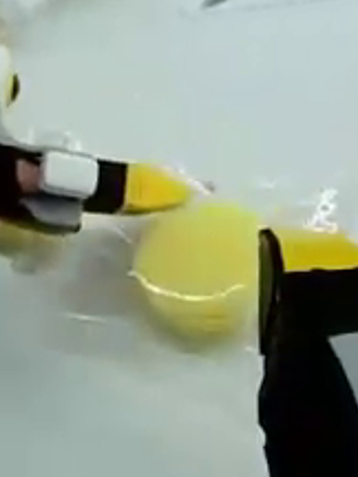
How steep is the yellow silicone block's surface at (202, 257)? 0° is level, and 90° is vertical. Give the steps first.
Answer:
Normal (right, down, forward): [-0.38, -0.47, -0.80]
Up: [-0.33, -0.57, -0.75]
Result: 7 degrees.
